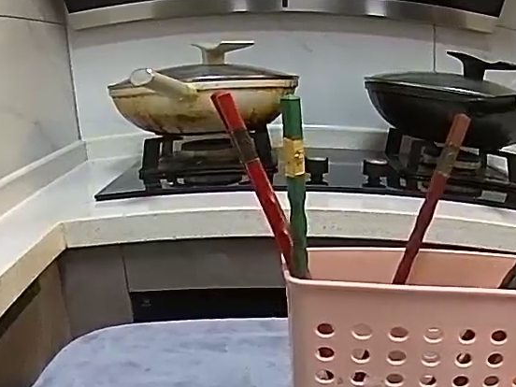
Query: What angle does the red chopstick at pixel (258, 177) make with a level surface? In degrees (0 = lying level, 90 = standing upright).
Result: 72°
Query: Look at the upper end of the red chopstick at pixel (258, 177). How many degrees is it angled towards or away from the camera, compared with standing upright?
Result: 1° away from the camera
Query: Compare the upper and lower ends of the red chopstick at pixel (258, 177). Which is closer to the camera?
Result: The upper end
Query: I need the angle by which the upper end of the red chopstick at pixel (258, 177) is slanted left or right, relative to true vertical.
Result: 18° left
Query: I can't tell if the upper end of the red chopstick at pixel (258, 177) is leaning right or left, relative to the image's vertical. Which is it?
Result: Left
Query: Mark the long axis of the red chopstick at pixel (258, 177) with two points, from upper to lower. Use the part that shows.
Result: (219, 91) and (294, 266)
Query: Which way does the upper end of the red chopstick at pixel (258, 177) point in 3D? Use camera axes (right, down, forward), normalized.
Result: [-0.36, -0.91, -0.19]
